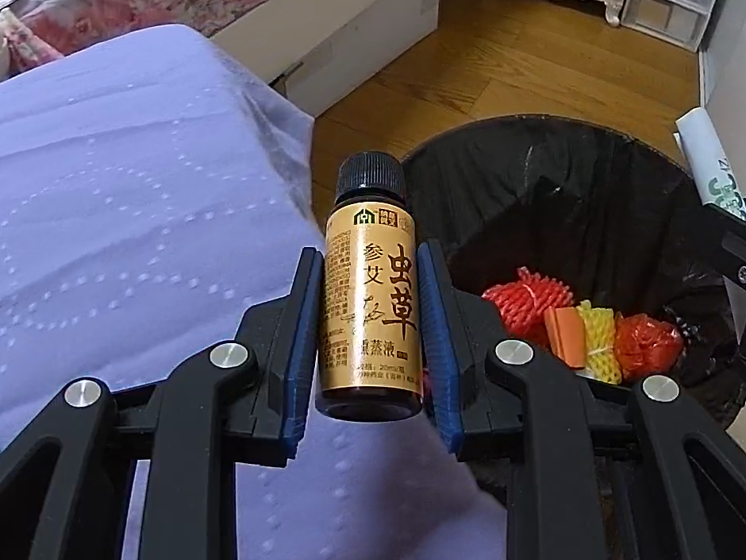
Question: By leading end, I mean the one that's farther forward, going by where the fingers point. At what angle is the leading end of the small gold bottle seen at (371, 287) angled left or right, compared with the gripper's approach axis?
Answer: 2 degrees right

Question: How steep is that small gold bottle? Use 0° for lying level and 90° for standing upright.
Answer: 0 degrees

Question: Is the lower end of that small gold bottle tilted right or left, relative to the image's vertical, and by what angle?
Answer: 2 degrees left

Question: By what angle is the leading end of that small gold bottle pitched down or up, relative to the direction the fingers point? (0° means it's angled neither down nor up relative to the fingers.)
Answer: 29 degrees up

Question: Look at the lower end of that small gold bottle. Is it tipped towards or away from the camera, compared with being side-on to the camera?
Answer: towards the camera

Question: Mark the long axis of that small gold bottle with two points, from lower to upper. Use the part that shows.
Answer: (366, 421) and (376, 152)

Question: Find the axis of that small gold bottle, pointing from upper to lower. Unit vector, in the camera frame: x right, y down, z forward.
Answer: x=-0.03, y=0.87, z=-0.50

